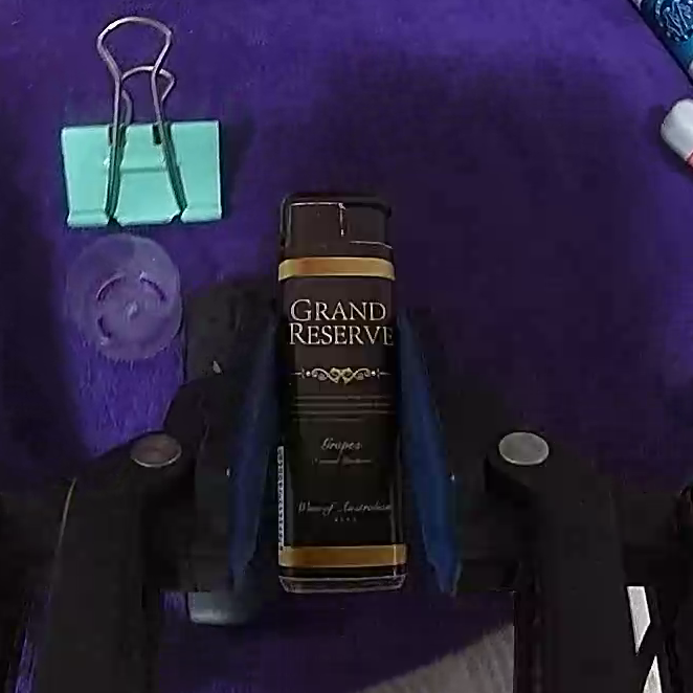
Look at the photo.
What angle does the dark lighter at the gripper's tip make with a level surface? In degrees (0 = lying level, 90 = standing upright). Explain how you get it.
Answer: Ends: upper (335, 193); lower (349, 593)
Axis, lower to upper (right, down, forward): x=-0.04, y=-0.97, z=0.22
Up: x=0.16, y=-0.24, z=-0.96
Result: 1 degree.
